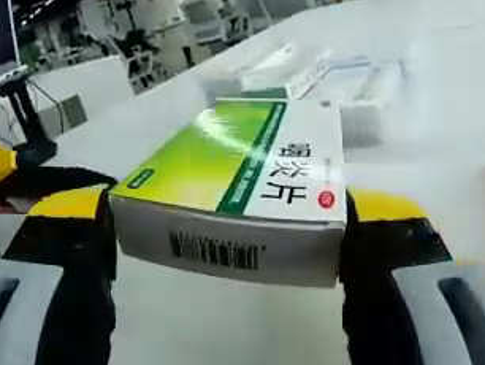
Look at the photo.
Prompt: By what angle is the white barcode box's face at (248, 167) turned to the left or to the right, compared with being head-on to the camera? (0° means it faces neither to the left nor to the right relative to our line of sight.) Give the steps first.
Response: Normal (right, down, forward): [-0.05, -0.80, -0.59]
Result: 5° to the left.

